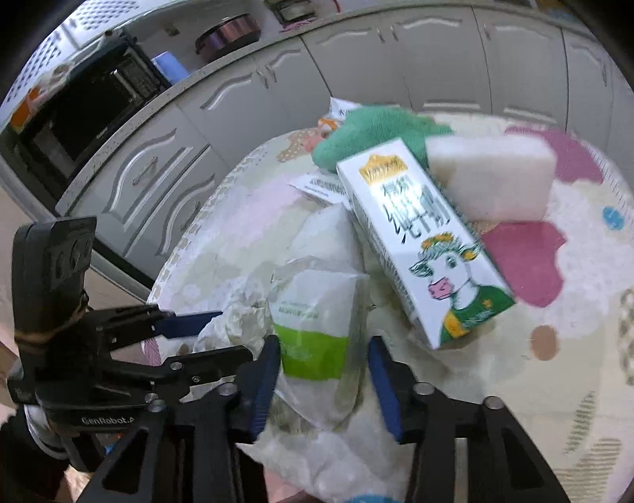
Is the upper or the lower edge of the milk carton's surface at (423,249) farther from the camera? upper
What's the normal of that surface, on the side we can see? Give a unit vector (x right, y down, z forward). [-0.37, -0.38, -0.85]
